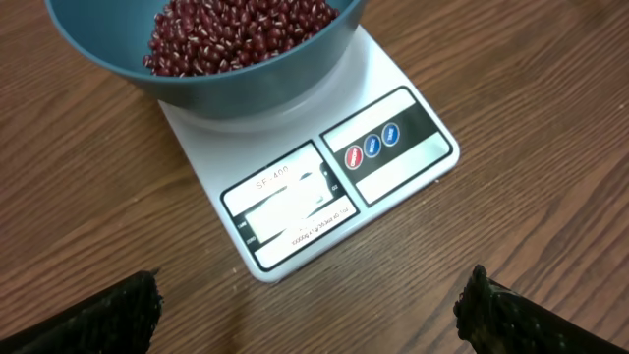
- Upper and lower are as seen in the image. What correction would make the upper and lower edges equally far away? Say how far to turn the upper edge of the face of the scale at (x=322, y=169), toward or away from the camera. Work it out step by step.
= Normal (right, down, forward): [-0.01, -0.26, -0.97]
Result: Turn it toward the camera by 16 degrees
